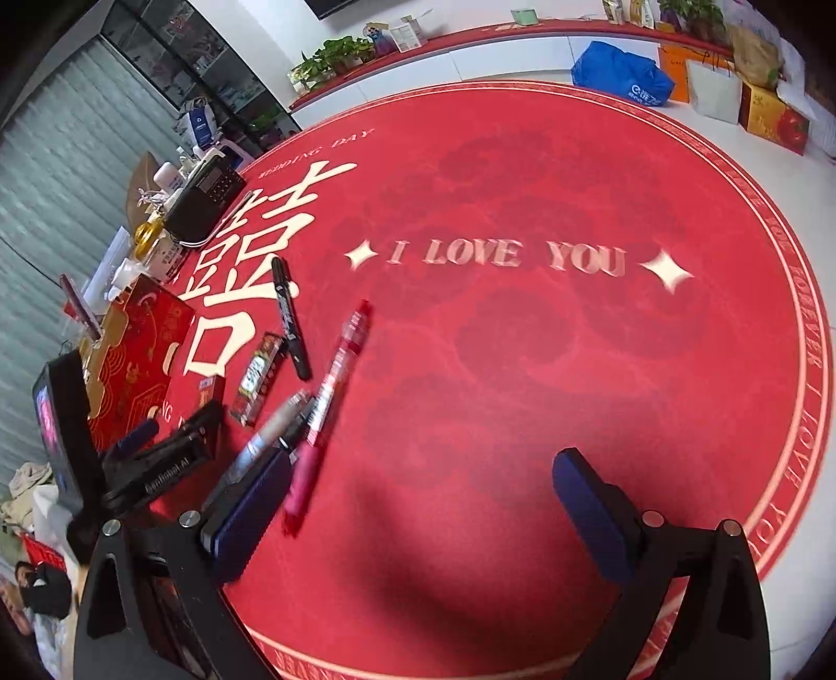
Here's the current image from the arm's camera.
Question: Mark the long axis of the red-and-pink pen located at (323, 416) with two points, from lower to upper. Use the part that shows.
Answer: (288, 534) and (366, 300)

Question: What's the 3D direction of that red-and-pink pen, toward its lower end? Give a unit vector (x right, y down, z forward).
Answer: x=-0.26, y=0.88, z=-0.41

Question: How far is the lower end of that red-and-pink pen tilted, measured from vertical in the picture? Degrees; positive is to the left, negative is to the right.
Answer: 18

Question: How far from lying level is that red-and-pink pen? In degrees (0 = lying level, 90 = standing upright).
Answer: 3°

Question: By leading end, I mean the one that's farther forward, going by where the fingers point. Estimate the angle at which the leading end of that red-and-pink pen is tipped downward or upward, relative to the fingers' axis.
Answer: 53° up

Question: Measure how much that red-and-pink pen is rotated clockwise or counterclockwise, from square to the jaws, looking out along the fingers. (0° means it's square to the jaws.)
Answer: 18° CW

